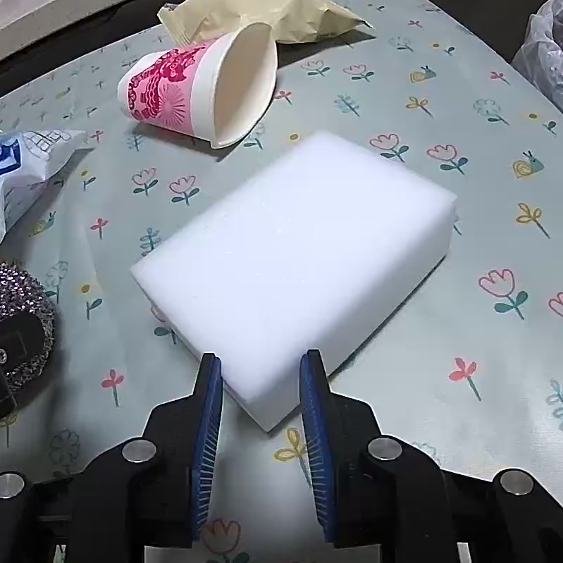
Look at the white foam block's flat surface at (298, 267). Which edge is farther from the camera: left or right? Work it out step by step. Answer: Normal (right, down, forward): [-0.17, -0.55, -0.82]
Result: left
